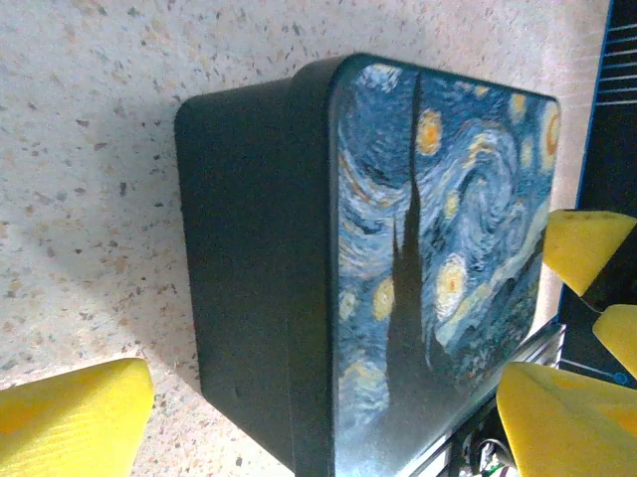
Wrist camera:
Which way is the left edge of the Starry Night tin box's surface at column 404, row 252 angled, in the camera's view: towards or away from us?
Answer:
Towards
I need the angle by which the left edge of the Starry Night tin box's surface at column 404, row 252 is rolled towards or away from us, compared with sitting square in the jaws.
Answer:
46° towards
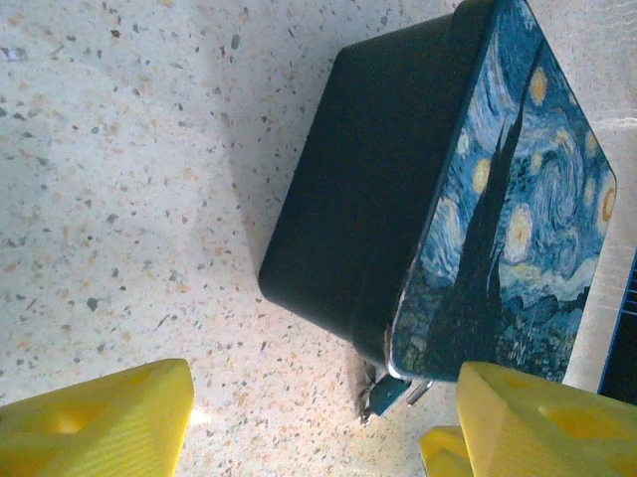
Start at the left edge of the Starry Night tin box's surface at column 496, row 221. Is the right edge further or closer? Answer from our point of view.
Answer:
Further
